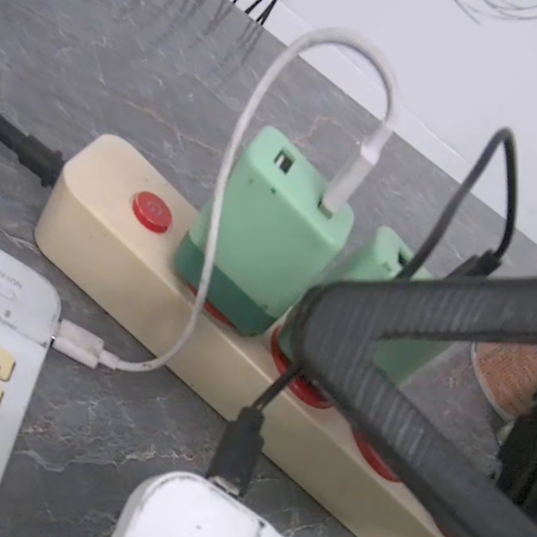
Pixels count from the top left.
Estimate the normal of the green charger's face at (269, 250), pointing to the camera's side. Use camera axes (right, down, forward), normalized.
x=-0.22, y=0.42, z=-0.88
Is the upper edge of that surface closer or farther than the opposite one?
closer
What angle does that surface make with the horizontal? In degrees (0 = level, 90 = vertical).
86°
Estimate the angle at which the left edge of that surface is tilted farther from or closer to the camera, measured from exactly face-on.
14° farther
